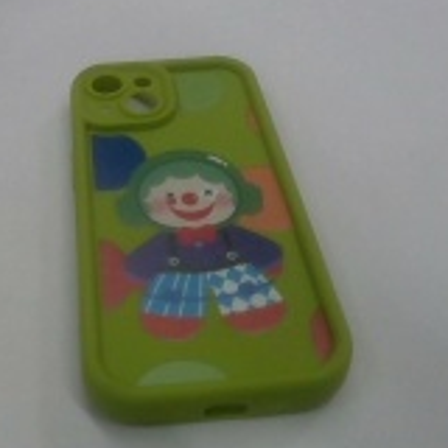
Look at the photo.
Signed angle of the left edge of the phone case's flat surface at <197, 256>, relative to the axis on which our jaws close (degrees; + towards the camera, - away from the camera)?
-2
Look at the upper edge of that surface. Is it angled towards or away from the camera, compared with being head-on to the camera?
Away from the camera
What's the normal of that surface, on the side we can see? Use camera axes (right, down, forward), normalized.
(0.08, -0.65, -0.75)
